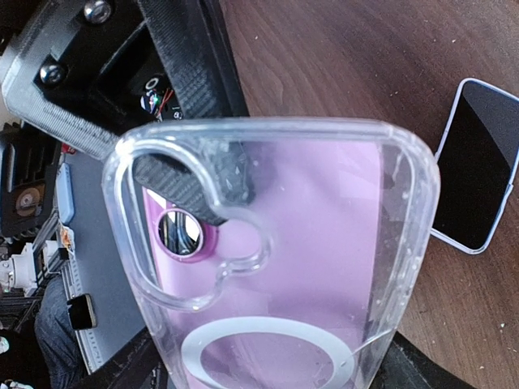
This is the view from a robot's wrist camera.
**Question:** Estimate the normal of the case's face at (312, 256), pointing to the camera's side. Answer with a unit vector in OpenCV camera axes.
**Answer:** [-0.15, 0.27, -0.95]

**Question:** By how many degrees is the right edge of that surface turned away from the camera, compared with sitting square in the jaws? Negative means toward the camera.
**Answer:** -8

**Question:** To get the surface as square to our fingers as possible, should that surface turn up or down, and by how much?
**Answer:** Turn it down by 9 deg.

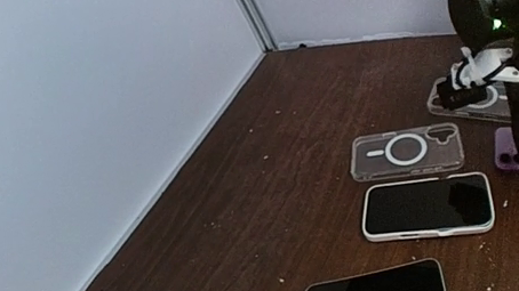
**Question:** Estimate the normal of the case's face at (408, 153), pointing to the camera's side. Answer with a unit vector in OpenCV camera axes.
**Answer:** [-0.39, -0.72, -0.58]

